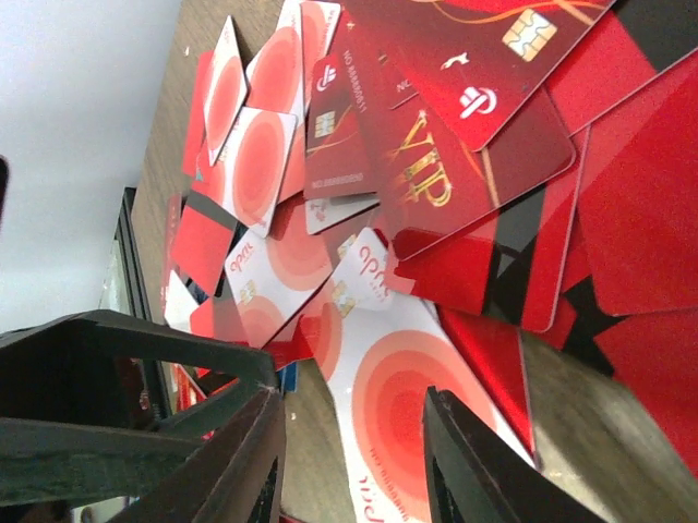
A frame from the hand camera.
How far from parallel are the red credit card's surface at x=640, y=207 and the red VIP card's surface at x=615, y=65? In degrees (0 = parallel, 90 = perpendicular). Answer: 3°.
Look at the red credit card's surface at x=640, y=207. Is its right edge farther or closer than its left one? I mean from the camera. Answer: Closer.
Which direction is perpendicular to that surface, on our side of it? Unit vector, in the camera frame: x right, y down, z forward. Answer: (-0.77, -0.02, -0.63)
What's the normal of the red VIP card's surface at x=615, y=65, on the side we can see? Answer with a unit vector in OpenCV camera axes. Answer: (-0.74, -0.03, -0.67)
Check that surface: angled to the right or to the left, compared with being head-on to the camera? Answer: To the left.
